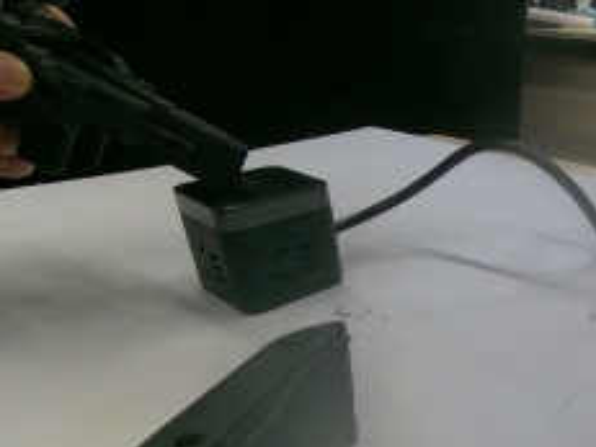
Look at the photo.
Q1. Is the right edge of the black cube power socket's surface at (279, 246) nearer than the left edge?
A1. no

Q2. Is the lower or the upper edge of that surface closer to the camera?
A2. upper

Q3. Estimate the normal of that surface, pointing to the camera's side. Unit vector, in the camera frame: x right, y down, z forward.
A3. [0.41, 0.20, -0.89]

